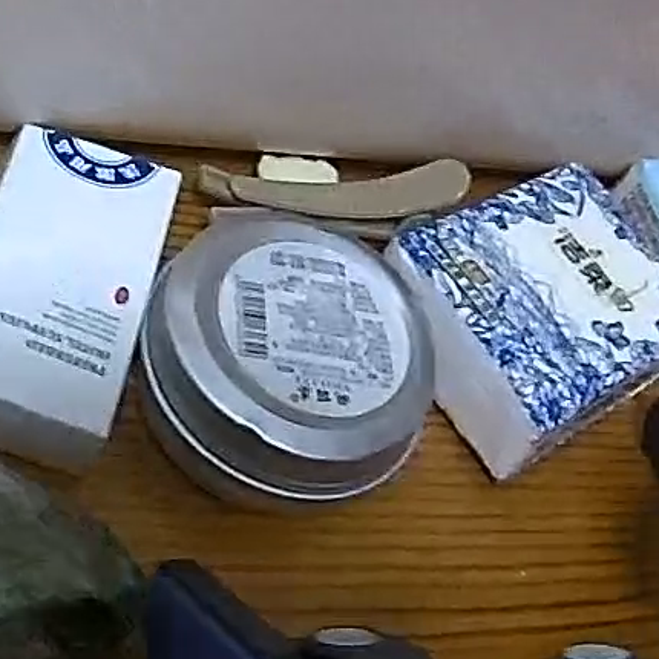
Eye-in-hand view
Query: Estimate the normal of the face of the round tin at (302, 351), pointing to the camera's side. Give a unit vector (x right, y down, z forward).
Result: [0.38, -0.54, -0.75]
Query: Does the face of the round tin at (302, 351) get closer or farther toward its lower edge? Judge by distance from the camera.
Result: Closer.
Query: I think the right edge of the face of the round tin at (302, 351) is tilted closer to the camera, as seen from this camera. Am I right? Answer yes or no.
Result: No.
